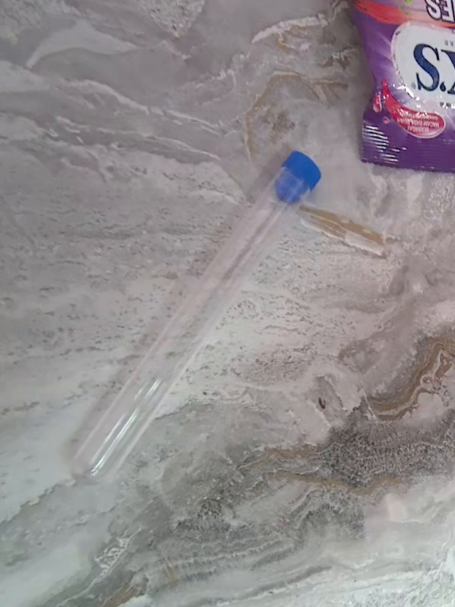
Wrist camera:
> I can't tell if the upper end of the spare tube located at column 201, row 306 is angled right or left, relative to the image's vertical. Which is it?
right
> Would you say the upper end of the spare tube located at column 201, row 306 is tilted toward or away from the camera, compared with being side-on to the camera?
away
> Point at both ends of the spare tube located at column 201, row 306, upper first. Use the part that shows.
column 305, row 153 and column 84, row 479
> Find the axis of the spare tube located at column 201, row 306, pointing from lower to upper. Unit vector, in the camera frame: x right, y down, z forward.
(0.52, -0.82, 0.22)
